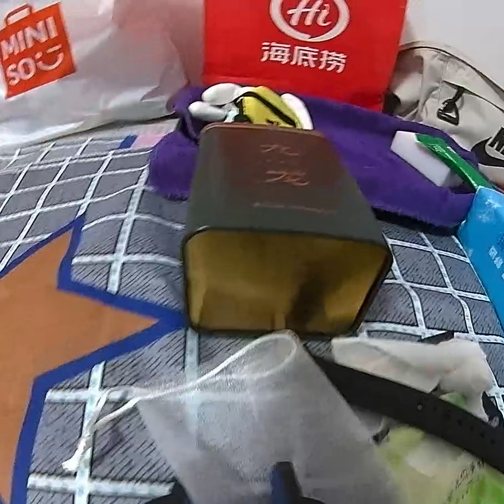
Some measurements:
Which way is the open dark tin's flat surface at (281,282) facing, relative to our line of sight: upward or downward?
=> downward
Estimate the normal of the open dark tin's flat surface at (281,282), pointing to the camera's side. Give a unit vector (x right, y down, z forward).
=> (0.04, 0.65, -0.76)
